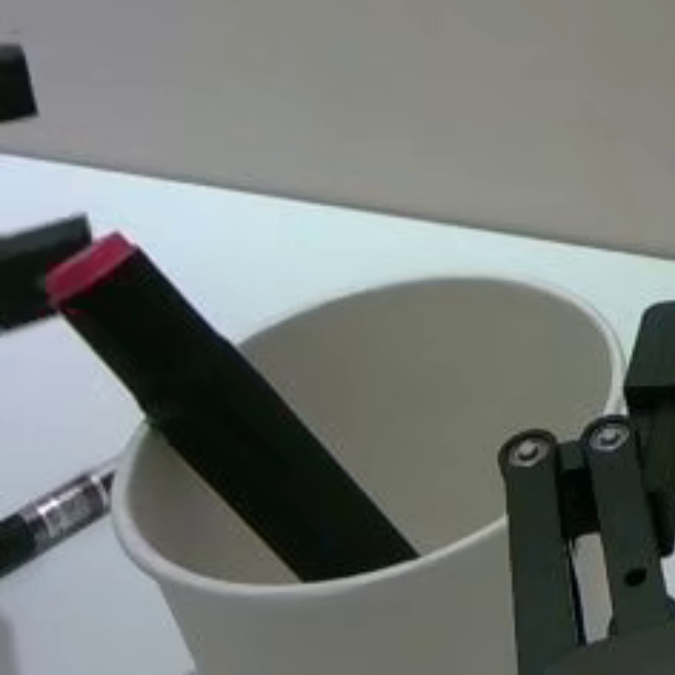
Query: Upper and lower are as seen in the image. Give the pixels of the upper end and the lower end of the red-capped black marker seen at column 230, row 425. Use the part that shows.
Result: column 82, row 252 and column 376, row 592
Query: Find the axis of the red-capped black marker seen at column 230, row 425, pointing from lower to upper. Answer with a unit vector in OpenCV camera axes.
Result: (-0.59, -0.76, -0.25)
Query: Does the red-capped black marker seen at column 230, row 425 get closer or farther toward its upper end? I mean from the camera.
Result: Closer
